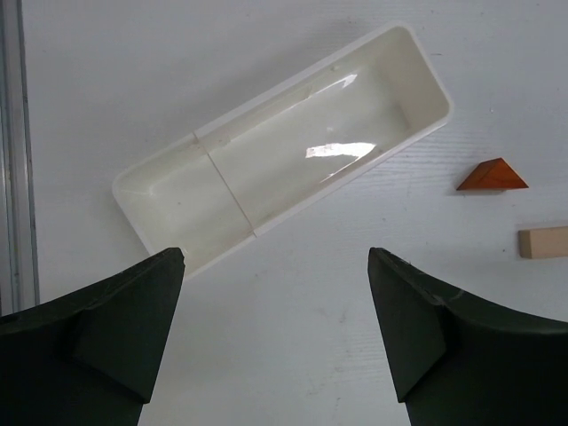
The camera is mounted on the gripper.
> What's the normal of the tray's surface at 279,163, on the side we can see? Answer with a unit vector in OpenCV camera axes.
(0.09, 0.00, -1.00)
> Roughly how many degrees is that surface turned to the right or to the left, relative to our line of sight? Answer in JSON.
{"direction": "right", "degrees": 5}
